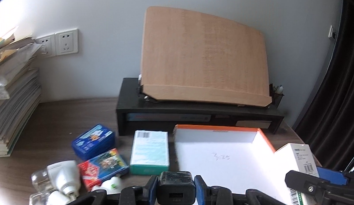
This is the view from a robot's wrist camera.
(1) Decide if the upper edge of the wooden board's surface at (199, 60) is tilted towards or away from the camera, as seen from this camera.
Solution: Away.
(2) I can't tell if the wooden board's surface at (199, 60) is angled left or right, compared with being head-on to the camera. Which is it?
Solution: Right.
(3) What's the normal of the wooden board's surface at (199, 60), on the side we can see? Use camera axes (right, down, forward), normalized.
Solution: (0.23, -0.08, -0.97)
